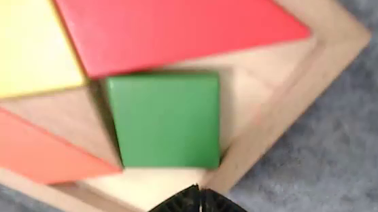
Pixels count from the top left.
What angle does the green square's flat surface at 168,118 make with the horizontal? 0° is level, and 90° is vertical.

2 deg.

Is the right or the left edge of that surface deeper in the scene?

Left.

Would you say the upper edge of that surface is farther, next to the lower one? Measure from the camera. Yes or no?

No.

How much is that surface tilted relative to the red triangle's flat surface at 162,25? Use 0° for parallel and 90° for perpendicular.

2 deg.

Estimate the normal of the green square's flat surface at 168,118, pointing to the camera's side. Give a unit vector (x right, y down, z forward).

x=-0.09, y=0.42, z=-0.90

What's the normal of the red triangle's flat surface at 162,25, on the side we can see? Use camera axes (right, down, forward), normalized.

x=-0.11, y=0.39, z=-0.91

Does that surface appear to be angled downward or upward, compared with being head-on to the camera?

Down.

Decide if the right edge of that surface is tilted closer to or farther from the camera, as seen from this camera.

Closer.

